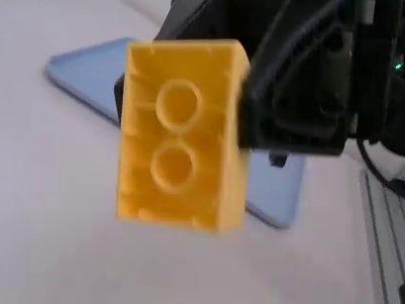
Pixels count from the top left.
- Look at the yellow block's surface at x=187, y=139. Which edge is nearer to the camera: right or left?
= Right
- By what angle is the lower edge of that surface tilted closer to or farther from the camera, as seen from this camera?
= Closer by 6°
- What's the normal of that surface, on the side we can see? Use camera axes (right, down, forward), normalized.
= (-0.39, -0.07, -0.92)
